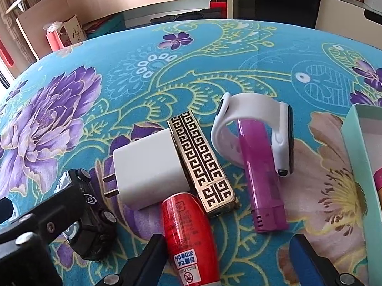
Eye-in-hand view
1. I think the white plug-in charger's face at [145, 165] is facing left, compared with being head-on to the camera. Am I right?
yes
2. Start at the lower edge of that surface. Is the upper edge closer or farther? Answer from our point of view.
farther
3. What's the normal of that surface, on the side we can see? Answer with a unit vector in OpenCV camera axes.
[-0.14, -0.56, -0.82]
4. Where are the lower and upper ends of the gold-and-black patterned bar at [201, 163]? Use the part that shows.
[224, 213] and [178, 114]
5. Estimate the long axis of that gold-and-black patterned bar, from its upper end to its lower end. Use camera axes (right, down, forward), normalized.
[0.33, 0.72, -0.60]
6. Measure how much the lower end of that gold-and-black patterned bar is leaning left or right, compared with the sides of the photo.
25 degrees right
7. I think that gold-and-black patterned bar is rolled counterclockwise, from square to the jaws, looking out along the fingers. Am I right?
yes
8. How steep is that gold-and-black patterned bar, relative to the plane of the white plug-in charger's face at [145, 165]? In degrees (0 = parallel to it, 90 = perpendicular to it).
2 degrees
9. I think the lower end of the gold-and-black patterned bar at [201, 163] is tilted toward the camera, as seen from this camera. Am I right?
yes
